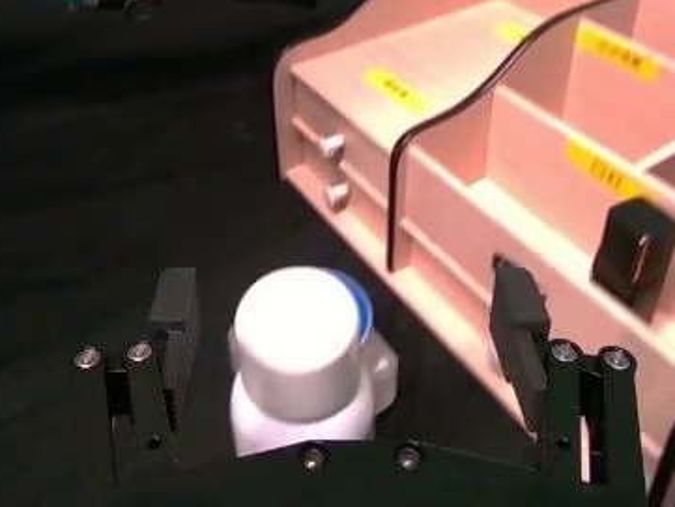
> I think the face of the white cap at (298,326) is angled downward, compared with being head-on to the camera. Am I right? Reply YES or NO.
NO
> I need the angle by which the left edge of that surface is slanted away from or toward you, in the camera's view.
5 degrees away from me
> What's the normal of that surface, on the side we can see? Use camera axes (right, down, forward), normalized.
(-0.04, -0.62, -0.78)
